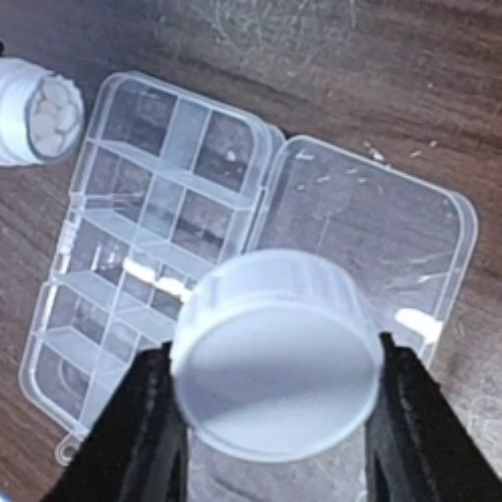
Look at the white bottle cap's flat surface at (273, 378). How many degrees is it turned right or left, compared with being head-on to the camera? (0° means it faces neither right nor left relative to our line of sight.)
2° right.
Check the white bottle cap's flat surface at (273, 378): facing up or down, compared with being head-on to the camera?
Down.
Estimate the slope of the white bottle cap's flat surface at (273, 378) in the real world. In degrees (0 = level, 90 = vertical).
35°.
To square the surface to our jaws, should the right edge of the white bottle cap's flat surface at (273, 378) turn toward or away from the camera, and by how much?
Turn it 2° toward the camera.
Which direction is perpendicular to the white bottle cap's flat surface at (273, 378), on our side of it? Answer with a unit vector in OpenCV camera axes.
(0.00, 0.42, -0.91)
